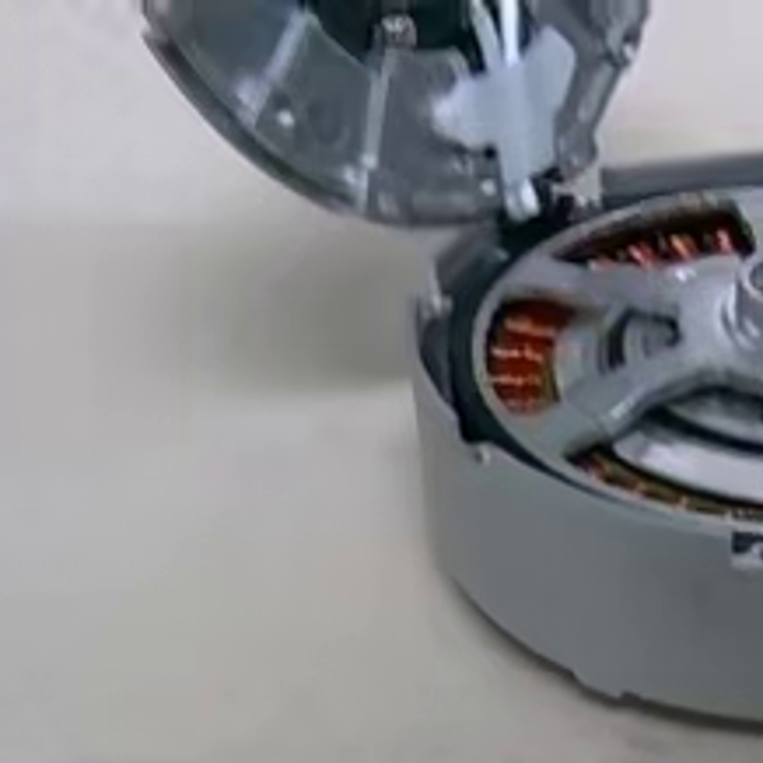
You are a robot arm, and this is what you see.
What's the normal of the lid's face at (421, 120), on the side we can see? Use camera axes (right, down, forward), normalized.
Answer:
[0.32, 0.12, -0.94]
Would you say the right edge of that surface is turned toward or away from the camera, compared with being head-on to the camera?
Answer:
Away
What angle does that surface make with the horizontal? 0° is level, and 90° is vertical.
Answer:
71 degrees
